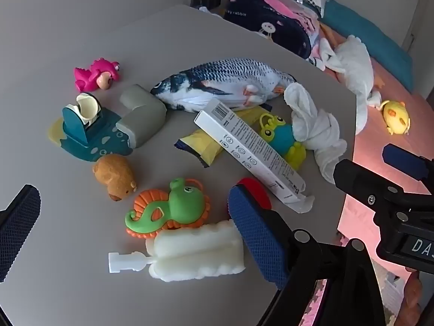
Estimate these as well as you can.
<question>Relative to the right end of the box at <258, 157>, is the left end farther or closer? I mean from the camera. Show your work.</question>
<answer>Ends: left <202, 108>; right <309, 209>
Axis, right to left (right, down, forward): [-0.74, -0.66, -0.10]
Result: Closer</answer>
